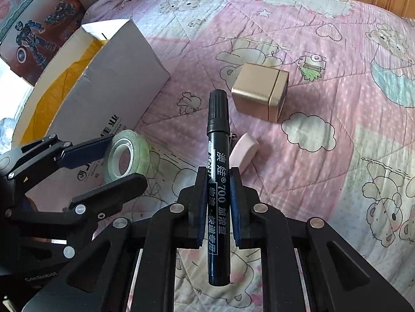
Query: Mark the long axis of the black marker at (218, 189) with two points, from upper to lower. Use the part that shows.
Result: (217, 89) and (219, 286)
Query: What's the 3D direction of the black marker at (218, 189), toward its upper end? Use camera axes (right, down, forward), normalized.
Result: (0.01, -0.97, 0.24)
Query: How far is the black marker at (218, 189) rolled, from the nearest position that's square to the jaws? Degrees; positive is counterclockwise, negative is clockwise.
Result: 1
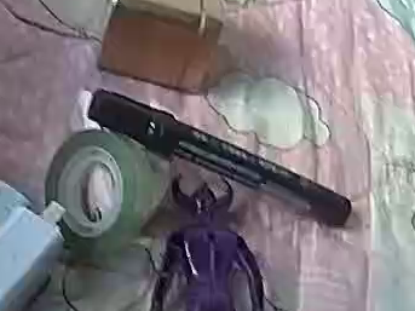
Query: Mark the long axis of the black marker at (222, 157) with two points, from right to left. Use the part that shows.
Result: (351, 213) and (89, 104)
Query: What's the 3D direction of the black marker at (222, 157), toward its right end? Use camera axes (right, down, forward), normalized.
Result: (0.83, 0.32, 0.45)
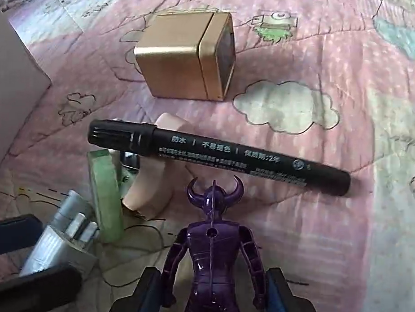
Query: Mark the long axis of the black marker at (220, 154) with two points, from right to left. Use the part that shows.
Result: (349, 185) and (88, 130)
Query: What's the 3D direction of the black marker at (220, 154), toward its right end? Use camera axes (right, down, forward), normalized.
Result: (0.98, 0.20, -0.01)
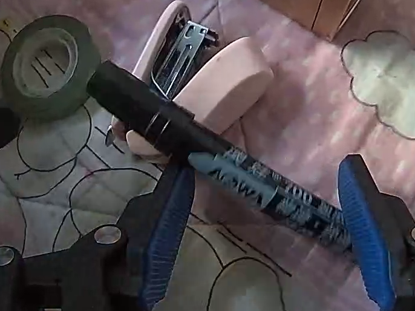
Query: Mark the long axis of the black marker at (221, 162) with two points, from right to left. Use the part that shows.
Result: (355, 238) and (92, 75)
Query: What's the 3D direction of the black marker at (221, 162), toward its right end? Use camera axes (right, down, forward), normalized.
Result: (0.84, 0.53, 0.14)
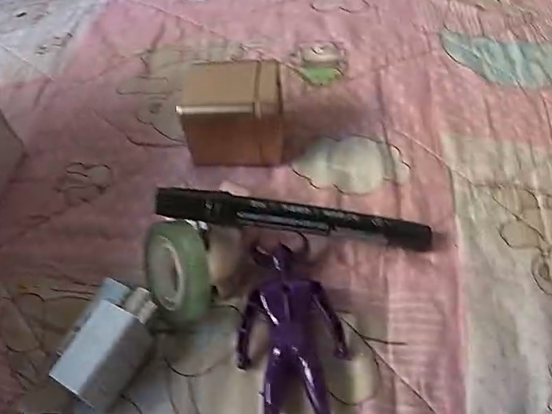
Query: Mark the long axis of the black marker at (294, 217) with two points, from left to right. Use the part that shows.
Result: (155, 202) and (432, 237)
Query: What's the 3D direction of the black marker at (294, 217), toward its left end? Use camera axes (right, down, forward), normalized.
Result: (-0.98, -0.11, -0.16)
